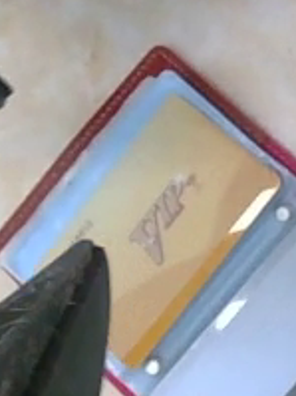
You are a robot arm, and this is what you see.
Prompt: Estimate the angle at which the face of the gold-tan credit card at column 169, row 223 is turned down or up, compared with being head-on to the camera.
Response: up by 5 degrees

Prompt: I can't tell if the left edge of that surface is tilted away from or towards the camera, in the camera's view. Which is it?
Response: away from the camera

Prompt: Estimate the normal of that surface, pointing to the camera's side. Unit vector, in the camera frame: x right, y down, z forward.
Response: [-0.39, -0.10, -0.92]

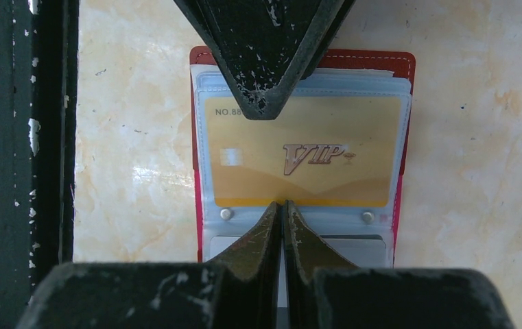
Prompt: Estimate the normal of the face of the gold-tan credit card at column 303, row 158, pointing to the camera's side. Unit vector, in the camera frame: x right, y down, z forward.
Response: [-0.09, 0.28, -0.96]

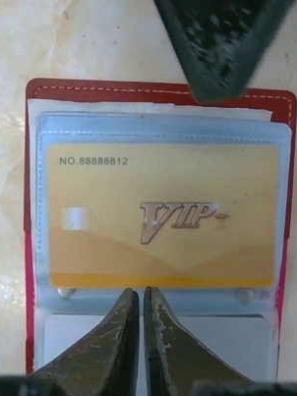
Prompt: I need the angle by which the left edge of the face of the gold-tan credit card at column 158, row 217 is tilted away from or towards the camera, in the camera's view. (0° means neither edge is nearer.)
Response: towards the camera by 3 degrees

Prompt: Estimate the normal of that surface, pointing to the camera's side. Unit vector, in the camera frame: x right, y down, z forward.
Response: [0.03, -0.01, -1.00]

